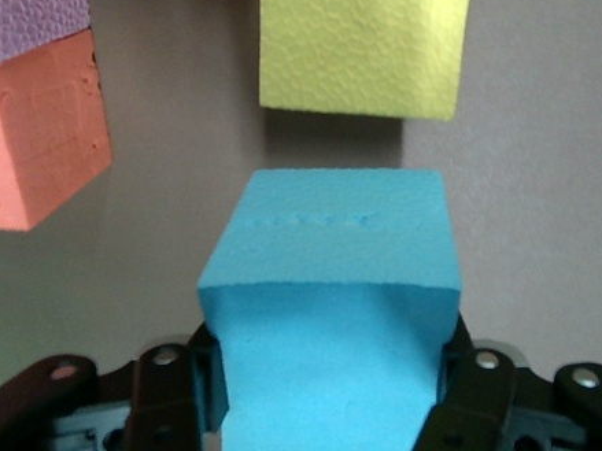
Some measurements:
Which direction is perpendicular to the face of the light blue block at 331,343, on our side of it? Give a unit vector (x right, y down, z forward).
(-0.13, 0.51, -0.85)

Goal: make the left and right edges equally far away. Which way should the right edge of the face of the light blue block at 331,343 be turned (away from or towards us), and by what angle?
Turn it away from us by 6°.

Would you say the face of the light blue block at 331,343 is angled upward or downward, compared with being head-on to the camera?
Down.

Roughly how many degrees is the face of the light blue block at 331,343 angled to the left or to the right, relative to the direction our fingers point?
Left by 1°.

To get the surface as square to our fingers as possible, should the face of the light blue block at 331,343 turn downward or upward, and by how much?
Turn it up by 15°.

